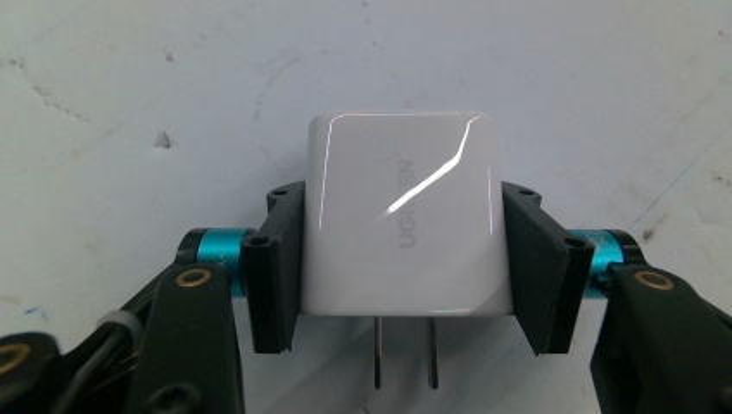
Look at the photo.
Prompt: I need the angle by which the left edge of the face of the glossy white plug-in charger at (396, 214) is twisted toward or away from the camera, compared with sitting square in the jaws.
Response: away by 1 degree

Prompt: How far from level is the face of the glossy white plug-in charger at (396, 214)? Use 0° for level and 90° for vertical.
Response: 2 degrees

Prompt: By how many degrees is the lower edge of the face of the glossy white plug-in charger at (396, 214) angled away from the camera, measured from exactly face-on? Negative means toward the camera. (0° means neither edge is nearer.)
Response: -15

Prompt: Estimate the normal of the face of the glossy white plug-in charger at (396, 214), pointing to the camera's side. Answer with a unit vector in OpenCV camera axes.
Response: [-0.02, -0.27, -0.96]

